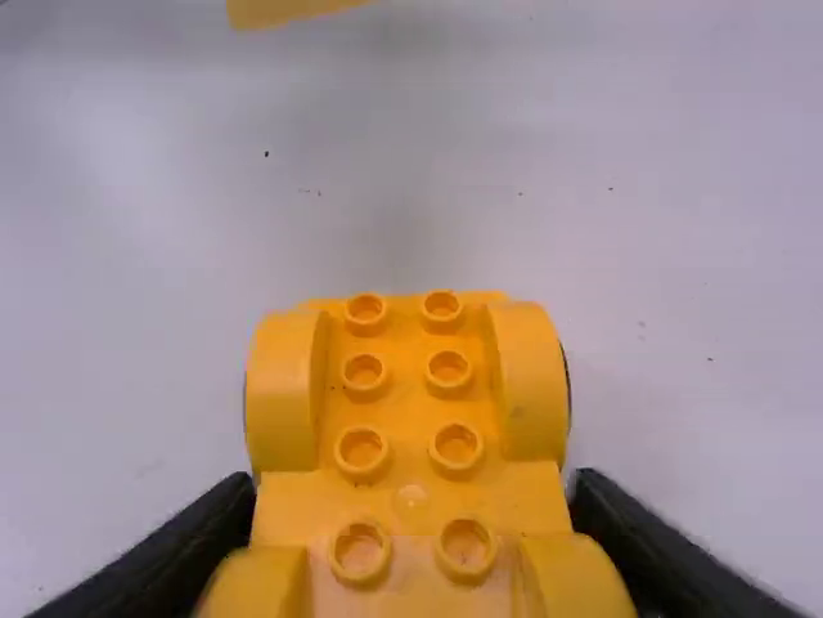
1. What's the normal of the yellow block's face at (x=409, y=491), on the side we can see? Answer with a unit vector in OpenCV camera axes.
x=-0.05, y=-0.65, z=-0.76
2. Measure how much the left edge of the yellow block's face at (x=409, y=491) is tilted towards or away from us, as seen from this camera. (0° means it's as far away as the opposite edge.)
3 deg away from us
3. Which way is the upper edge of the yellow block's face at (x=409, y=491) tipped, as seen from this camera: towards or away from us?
Away from us
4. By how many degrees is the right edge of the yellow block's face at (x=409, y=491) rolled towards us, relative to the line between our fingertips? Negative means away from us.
2
